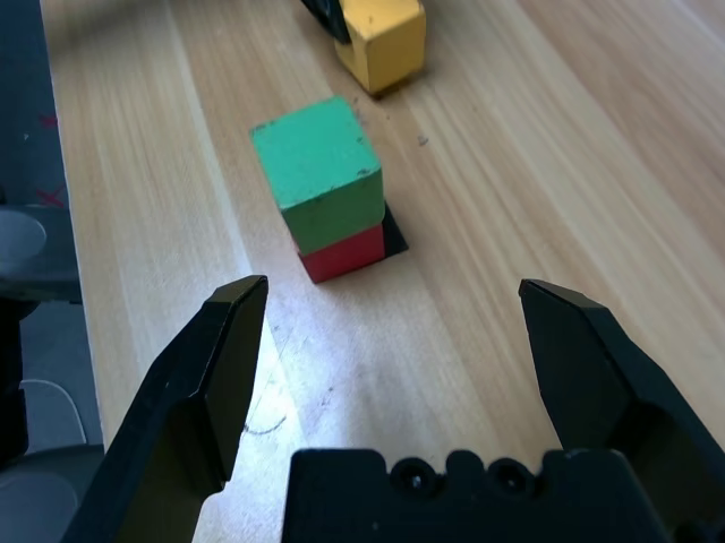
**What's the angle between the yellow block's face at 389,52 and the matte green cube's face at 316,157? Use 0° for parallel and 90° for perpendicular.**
88°.

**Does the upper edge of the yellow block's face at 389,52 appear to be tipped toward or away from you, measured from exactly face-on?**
Toward.

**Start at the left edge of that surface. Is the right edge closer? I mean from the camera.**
No.

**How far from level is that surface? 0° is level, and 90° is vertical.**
88°.

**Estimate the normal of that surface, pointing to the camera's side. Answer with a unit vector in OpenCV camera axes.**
[0.49, 0.76, -0.42]

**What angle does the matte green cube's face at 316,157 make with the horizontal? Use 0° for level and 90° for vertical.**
0°.

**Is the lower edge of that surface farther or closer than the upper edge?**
Closer.

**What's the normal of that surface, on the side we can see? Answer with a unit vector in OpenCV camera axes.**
[-0.10, -0.40, -0.91]

